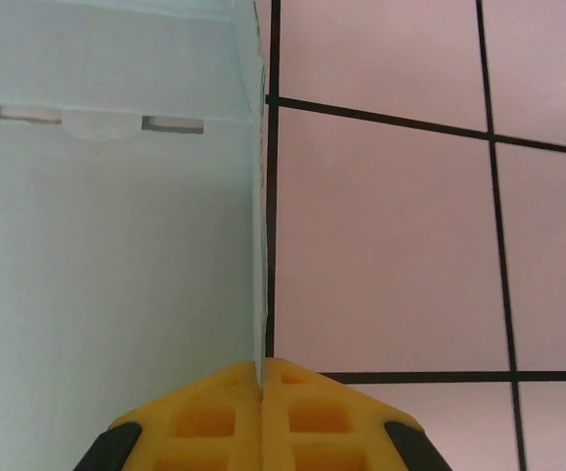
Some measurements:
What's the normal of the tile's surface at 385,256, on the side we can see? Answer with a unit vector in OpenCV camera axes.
x=0.31, y=-0.19, z=-0.93
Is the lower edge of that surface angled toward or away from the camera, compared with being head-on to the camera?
Toward the camera.
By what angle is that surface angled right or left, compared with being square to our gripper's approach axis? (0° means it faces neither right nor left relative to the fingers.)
18° right.
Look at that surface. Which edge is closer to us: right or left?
The left edge.
